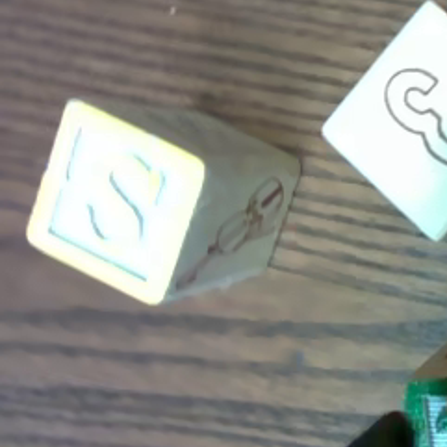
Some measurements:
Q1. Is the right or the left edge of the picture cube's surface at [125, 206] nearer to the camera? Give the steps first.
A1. Normal (right, down, forward): x=-0.60, y=0.11, z=-0.79
Result: the right edge

